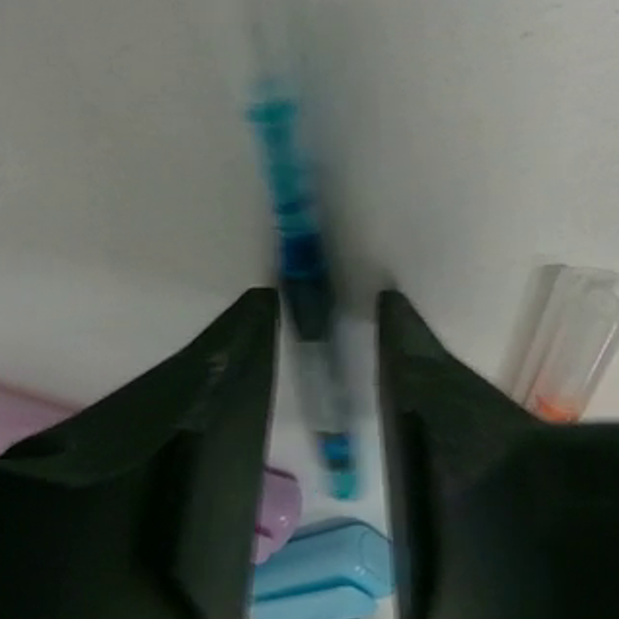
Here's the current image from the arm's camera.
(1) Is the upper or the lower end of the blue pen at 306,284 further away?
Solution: lower
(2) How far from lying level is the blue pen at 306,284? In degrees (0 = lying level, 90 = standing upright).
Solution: 0°
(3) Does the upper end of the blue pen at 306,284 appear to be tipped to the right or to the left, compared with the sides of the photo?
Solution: left
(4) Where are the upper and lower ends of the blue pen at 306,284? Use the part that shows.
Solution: 270,75 and 343,499
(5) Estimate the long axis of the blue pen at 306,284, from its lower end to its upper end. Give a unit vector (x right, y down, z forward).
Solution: x=-0.12, y=-0.70, z=-0.71
